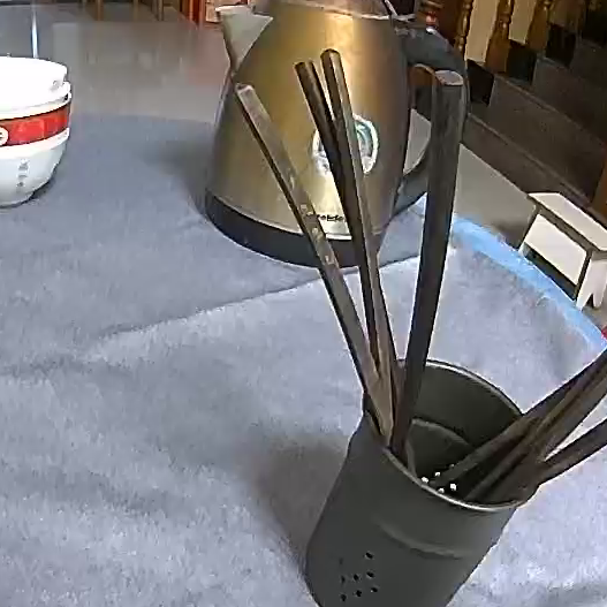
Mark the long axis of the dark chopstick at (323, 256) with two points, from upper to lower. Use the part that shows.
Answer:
(240, 83) and (389, 437)
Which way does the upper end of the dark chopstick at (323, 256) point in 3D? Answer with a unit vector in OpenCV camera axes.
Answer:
(-0.36, -0.86, -0.35)
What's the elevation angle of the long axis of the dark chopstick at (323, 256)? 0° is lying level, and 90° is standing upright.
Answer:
54°
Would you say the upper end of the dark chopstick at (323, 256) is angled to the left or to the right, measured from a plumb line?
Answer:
To the left
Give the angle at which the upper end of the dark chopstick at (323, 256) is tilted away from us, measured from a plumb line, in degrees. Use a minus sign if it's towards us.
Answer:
5
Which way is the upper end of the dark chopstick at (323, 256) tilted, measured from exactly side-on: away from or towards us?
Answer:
Towards us
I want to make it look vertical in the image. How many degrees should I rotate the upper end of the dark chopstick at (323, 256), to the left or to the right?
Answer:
Turn it 23° to the right
